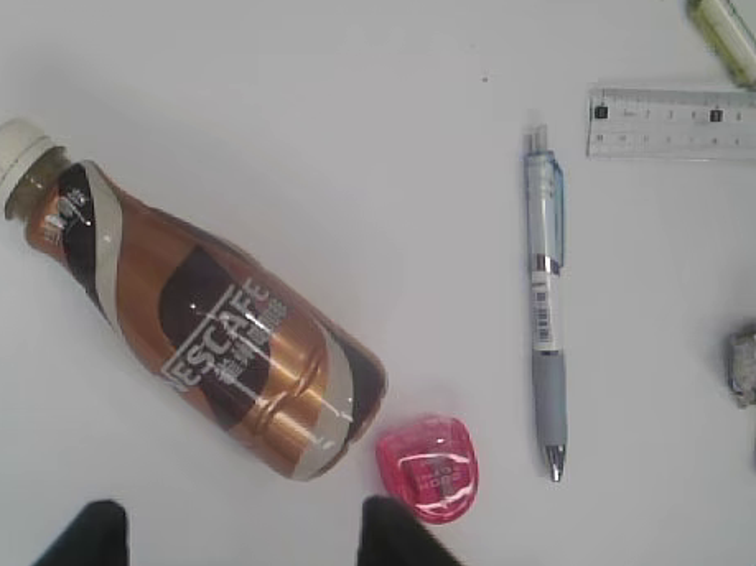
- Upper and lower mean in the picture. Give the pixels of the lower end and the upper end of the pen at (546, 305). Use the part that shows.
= (551, 481) and (542, 125)
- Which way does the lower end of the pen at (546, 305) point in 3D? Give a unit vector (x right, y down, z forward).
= [0.04, 1.00, -0.04]
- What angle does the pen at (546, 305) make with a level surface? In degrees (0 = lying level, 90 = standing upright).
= 0 deg.
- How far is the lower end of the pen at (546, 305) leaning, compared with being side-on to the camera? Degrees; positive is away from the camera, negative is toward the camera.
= 0
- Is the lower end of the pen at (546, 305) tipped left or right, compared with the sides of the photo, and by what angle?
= Right by 1 deg.
